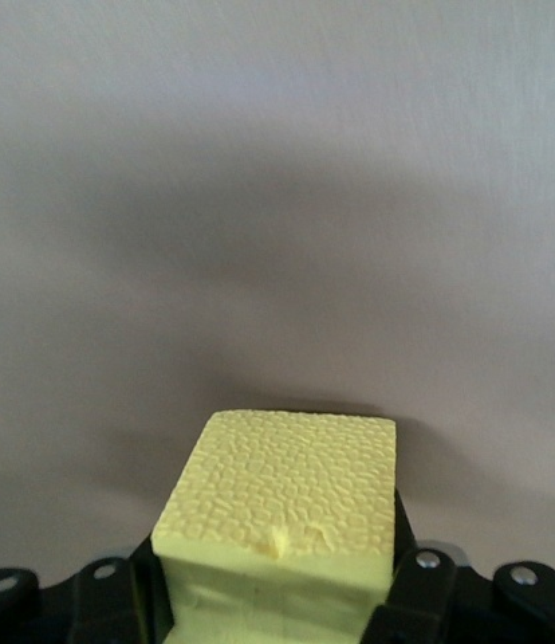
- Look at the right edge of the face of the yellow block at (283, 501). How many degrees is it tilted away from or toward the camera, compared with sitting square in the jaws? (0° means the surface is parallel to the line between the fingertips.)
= 0°
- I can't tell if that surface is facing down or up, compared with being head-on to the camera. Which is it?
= up
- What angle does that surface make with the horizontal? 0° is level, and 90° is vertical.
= 88°
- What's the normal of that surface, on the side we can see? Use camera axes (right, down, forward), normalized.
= [-0.03, -0.94, -0.33]
